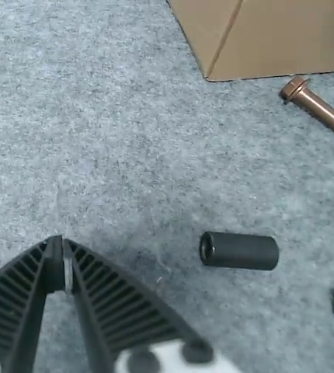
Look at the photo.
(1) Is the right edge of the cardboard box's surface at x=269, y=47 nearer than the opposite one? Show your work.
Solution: Normal (right, down, forward): (0.26, 0.86, -0.43)
Result: no
